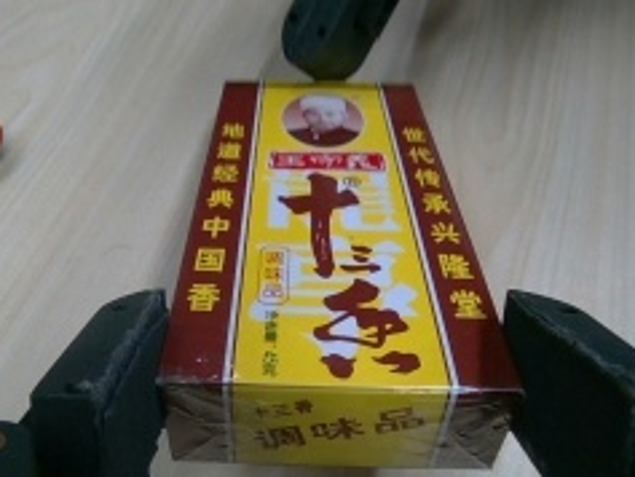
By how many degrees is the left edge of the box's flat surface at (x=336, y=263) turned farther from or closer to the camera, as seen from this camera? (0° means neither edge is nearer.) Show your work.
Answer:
Normal (right, down, forward): [0.04, -0.79, -0.61]
Result: Closer to the camera by 6 degrees.
